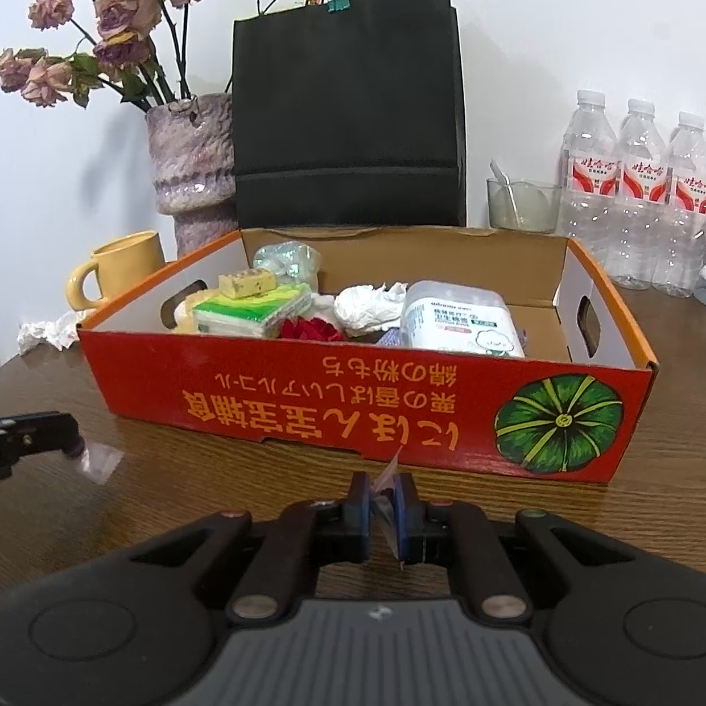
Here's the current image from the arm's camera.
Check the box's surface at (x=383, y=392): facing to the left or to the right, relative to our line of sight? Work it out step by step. Normal (right, down, forward): x=-0.28, y=0.53, z=-0.80
Result: to the left
